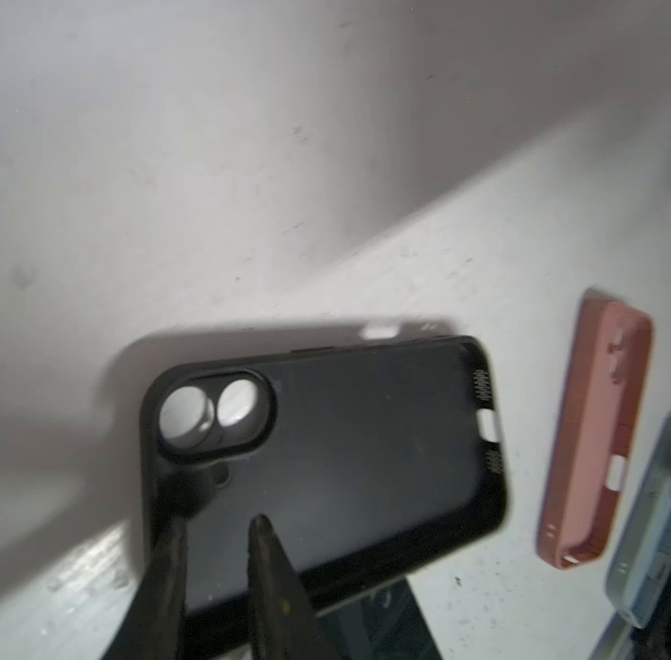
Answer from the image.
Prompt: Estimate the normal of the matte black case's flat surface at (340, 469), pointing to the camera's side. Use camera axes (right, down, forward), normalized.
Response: x=0.66, y=0.09, z=-0.75

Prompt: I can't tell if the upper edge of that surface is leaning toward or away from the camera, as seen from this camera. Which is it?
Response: toward the camera

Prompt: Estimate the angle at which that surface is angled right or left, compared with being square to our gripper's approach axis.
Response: right by 24°

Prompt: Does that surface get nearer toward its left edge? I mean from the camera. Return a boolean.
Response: true

